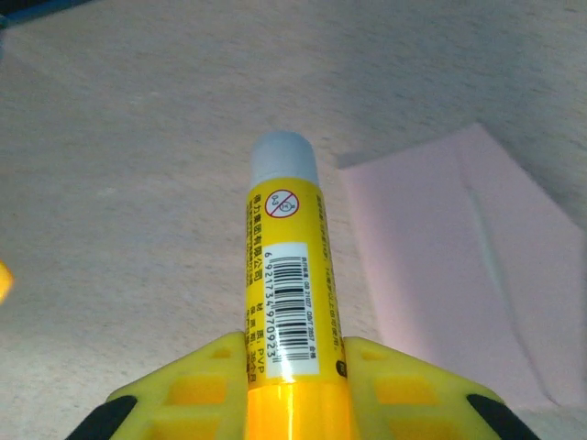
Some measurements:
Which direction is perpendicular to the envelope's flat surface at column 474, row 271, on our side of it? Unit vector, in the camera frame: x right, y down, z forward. (-0.37, -0.18, -0.91)
